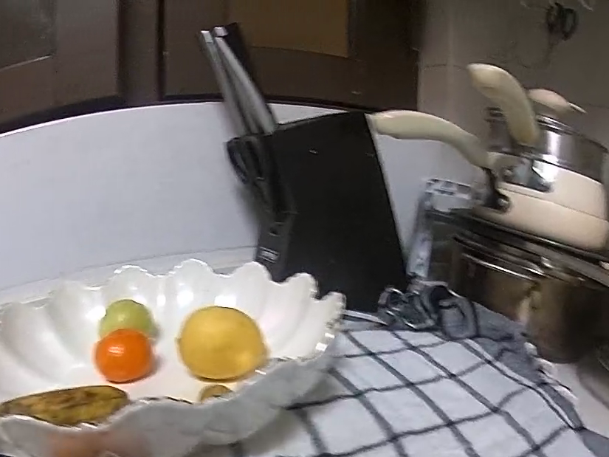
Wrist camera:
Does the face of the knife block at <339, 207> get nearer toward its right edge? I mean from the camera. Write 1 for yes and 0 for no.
0
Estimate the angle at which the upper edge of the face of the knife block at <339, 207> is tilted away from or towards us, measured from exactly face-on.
Towards by 6°
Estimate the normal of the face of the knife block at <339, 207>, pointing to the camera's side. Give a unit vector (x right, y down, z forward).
x=0.40, y=0.13, z=-0.91
